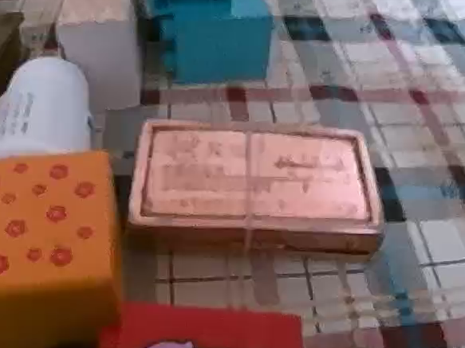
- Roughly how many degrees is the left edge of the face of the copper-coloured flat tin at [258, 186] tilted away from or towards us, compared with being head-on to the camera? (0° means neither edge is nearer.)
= 6 deg towards us
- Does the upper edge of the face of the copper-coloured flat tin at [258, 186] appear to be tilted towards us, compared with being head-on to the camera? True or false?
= False
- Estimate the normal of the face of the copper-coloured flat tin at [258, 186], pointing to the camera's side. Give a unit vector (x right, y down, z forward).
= x=0.05, y=-0.62, z=-0.79
